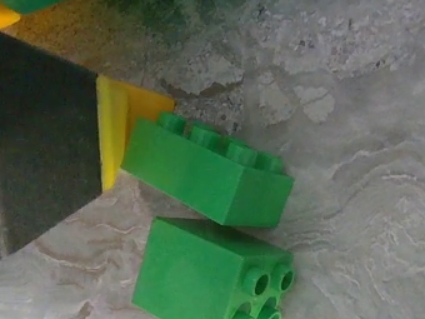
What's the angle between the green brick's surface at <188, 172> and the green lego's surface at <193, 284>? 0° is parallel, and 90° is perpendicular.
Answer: 8 degrees.
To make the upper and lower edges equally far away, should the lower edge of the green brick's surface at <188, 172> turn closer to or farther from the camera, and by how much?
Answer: 0 degrees.
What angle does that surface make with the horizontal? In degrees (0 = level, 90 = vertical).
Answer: 8 degrees.
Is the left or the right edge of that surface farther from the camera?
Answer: Left.
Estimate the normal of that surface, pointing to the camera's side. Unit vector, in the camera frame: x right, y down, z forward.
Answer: [-0.67, -0.02, -0.74]
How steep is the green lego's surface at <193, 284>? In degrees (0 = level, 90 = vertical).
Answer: 1 degree.
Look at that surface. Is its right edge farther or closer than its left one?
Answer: Closer.
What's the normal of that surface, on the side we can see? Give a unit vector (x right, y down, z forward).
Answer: [-0.61, -0.14, -0.78]
